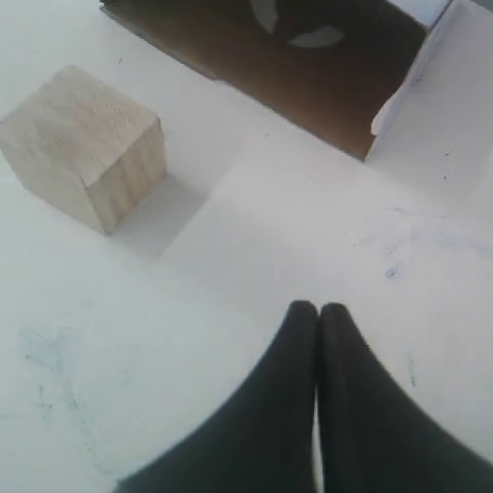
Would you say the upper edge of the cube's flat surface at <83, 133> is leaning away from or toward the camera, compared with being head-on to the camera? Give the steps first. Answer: Normal (right, down, forward): [0.08, -0.45, -0.89]
Result: Away.
